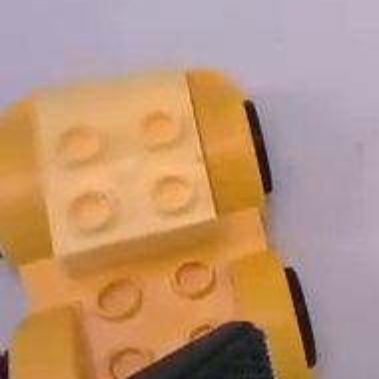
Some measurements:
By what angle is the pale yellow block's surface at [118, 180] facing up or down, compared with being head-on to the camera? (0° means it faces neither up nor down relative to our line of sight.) up by 15°
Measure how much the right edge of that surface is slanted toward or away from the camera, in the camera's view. toward by 8°
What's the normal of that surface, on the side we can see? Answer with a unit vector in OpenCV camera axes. x=-0.07, y=-0.25, z=-0.97
